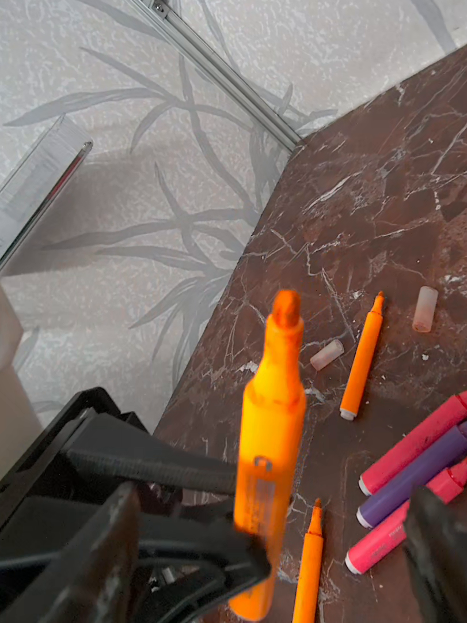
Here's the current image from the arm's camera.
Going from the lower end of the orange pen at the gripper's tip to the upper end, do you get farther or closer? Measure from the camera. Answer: closer
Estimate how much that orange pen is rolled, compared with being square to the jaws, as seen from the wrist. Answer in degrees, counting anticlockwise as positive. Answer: -3
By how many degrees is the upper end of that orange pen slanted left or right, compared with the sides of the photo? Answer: right by 5°
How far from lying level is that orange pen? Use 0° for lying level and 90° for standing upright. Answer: 36°
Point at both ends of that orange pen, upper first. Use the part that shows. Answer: 285,289 and 256,621
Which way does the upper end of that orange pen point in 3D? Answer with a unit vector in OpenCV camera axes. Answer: [0.02, -0.87, -0.50]
